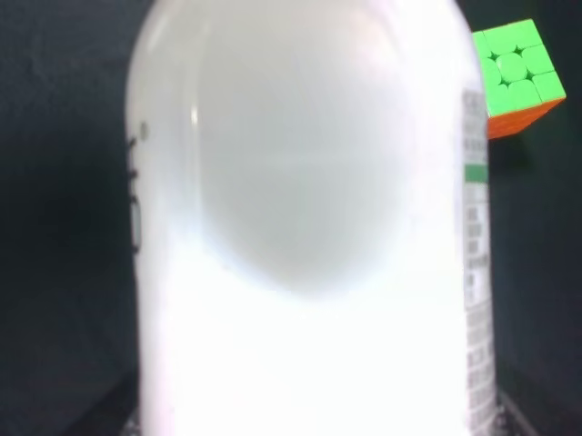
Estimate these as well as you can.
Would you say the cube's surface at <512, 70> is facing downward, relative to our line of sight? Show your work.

Normal (right, down, forward): (0.09, -0.20, -0.98)
Result: no

